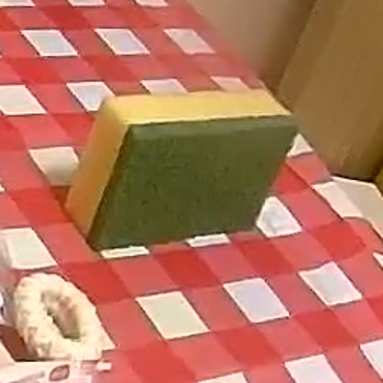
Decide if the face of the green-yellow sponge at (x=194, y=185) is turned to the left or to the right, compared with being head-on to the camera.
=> right
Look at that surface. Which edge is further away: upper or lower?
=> lower
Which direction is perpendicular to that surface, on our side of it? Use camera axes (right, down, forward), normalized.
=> [0.57, 0.60, -0.56]
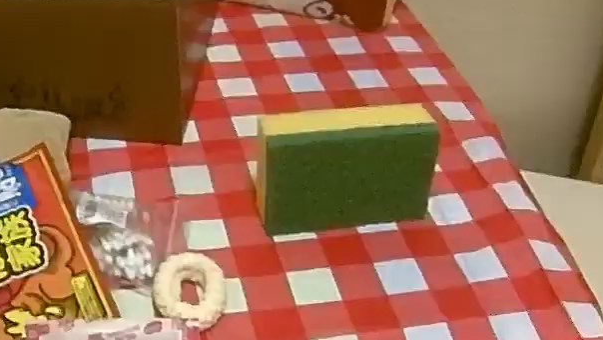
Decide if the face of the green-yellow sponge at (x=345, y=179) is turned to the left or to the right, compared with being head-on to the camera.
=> right
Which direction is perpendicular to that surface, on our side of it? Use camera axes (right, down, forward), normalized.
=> [0.27, 0.54, -0.80]
